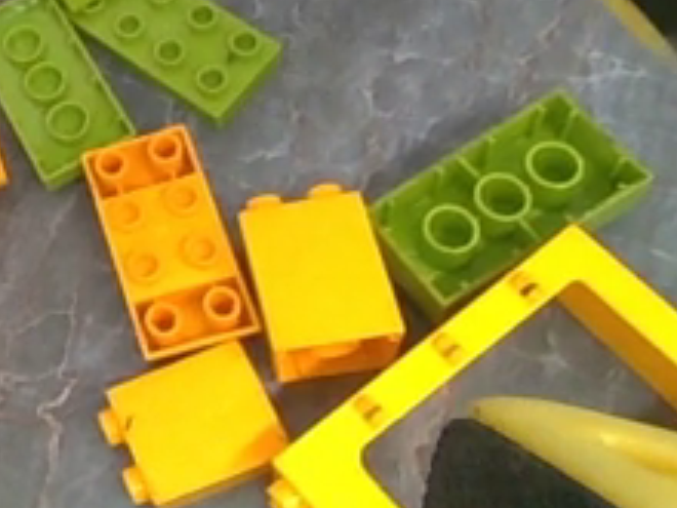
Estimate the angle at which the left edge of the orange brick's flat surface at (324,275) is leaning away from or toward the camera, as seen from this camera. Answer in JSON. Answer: {"direction": "toward", "degrees": 2}
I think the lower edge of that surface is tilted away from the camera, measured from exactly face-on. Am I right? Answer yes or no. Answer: No.
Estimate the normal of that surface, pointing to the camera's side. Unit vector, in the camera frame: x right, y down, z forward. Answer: [0.05, -0.33, -0.94]
